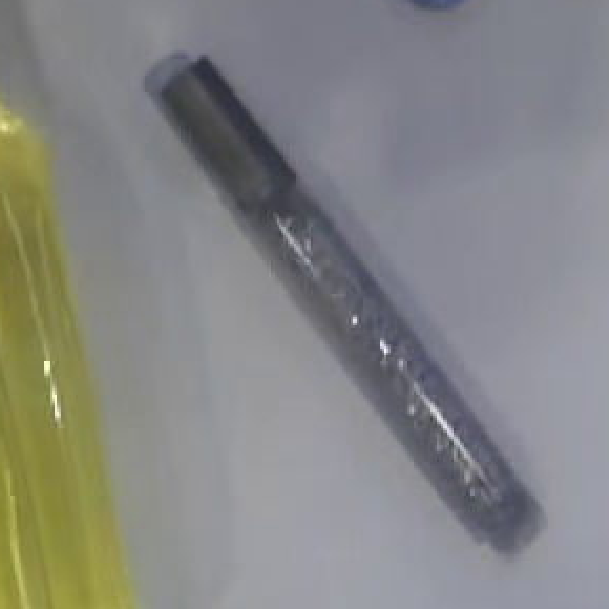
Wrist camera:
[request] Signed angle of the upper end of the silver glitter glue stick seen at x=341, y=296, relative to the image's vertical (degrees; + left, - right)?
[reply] 36
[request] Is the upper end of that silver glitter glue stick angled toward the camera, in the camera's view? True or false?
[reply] True.
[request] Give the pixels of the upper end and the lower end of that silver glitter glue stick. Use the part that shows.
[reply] x=168, y=56 and x=525, y=547
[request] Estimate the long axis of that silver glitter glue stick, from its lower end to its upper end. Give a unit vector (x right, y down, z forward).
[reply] x=-0.57, y=-0.80, z=-0.19
